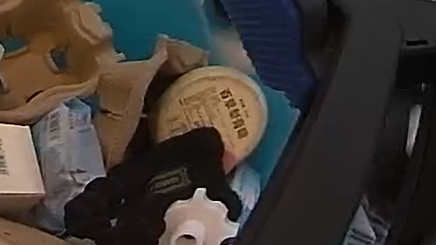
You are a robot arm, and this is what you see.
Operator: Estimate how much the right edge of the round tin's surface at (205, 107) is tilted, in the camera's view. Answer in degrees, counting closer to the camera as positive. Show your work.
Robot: Normal (right, down, forward): x=0.11, y=0.10, z=-0.99
Result: -5
